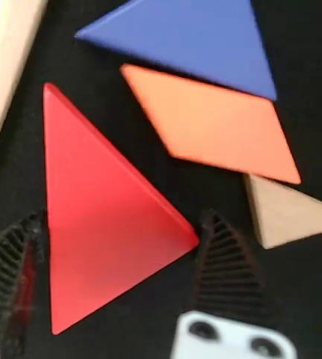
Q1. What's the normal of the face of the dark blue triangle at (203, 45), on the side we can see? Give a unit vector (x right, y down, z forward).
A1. [0.20, 0.47, -0.86]

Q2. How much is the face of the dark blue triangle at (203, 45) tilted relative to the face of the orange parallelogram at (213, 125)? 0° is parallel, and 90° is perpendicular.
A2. 2°

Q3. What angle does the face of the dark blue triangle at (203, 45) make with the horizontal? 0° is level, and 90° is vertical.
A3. 2°

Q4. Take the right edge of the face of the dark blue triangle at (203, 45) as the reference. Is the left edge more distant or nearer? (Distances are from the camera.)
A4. nearer

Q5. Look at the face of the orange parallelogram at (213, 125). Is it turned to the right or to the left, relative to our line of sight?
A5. to the right

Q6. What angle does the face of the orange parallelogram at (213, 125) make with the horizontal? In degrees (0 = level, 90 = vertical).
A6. 0°

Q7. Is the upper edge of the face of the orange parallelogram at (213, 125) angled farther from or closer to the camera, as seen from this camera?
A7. closer to the camera

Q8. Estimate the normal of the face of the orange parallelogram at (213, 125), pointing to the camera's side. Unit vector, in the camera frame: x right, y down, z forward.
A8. [0.22, 0.44, -0.87]

